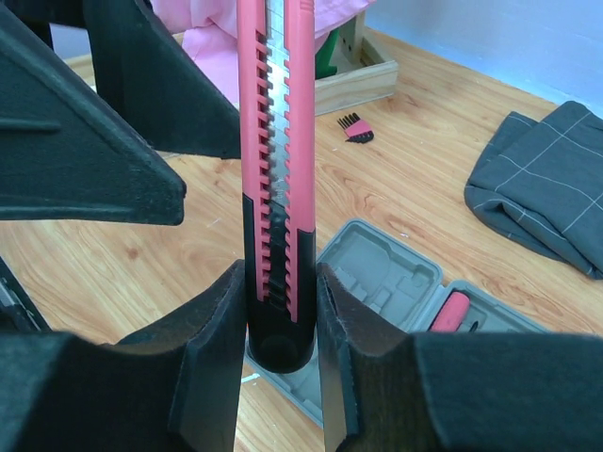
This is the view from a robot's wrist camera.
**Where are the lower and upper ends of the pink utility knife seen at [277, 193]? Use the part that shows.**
[281, 372] and [274, 0]

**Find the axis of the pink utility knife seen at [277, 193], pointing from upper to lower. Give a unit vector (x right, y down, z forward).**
(0.00, 0.97, 0.26)

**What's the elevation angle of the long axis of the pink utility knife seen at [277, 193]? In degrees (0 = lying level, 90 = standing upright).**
48 degrees

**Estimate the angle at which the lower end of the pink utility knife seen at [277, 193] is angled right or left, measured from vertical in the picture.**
right by 1 degree

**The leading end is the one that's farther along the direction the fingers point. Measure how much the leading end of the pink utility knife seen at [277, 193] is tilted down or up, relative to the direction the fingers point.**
up by 55 degrees

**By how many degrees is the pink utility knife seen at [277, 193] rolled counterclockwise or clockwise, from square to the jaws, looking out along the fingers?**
counterclockwise by 1 degree

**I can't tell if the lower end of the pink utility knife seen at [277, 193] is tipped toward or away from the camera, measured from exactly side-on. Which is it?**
away

